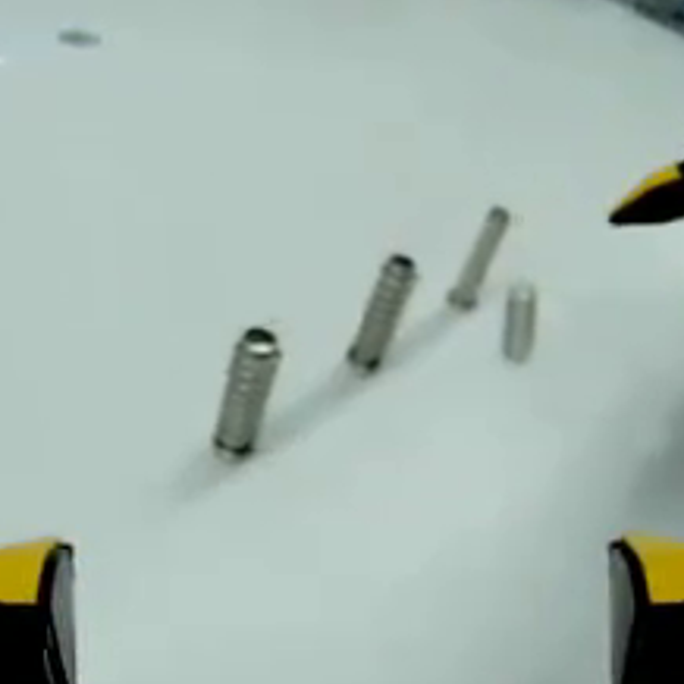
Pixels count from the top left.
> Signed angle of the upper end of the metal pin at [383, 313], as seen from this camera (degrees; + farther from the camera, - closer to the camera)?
-39
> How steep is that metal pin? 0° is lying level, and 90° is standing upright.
89°.
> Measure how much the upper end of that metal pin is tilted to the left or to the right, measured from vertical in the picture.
Right by 22°.
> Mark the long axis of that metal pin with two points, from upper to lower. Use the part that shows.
[406, 256] and [359, 369]
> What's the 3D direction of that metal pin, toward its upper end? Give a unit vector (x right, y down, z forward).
[0.26, -0.69, -0.67]
